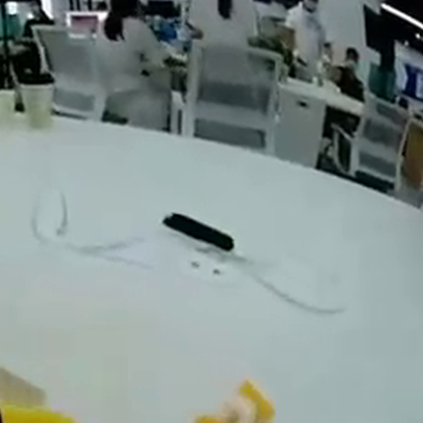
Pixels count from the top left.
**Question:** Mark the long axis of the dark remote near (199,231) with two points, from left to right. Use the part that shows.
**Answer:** (164,216) and (233,247)

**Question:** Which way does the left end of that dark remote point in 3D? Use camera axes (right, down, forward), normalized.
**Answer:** (-0.92, -0.34, 0.22)

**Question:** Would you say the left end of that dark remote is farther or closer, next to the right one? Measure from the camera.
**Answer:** Farther.

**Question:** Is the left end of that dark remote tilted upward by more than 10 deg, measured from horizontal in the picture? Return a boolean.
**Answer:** True

